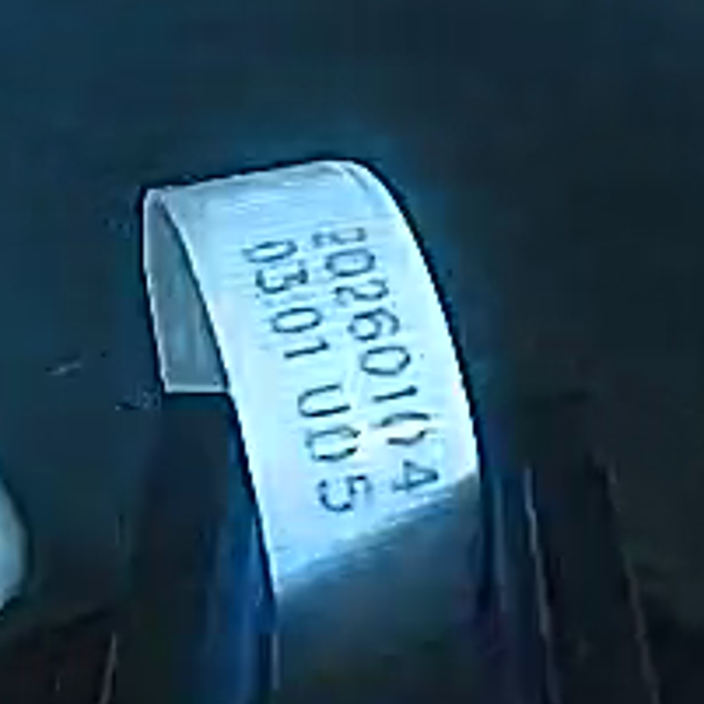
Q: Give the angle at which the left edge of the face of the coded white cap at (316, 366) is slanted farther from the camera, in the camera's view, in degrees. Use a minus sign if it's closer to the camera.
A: -2
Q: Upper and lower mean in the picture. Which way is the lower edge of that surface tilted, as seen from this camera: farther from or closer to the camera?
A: closer
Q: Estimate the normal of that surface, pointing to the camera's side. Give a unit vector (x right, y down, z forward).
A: (0.05, -0.48, -0.88)
